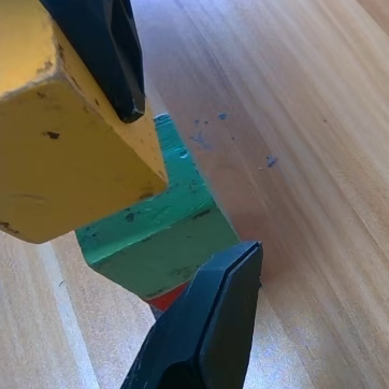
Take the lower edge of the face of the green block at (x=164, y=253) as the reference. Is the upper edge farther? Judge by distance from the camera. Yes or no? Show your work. Normal (right, down, forward): x=0.32, y=0.75, z=-0.59
Result: No
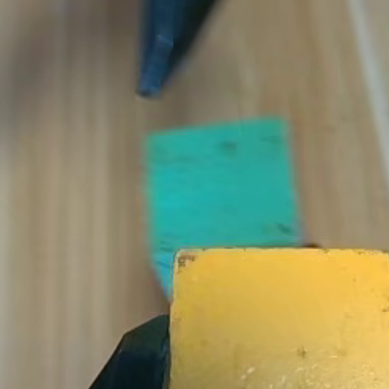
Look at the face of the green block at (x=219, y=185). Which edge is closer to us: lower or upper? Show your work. Normal (right, down, forward): x=-0.18, y=-0.55, z=-0.82
Result: The lower edge
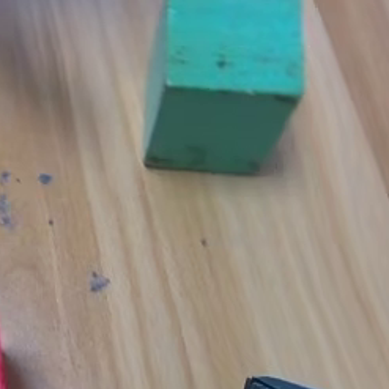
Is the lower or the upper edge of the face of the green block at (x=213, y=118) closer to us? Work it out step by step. Normal (right, down, forward): x=0.02, y=0.83, z=-0.55
Result: The upper edge
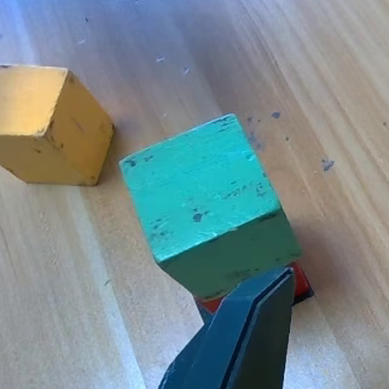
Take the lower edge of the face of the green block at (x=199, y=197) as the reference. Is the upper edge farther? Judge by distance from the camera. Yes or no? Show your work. Normal (right, down, forward): x=-0.31, y=-0.50, z=-0.81
Result: Yes
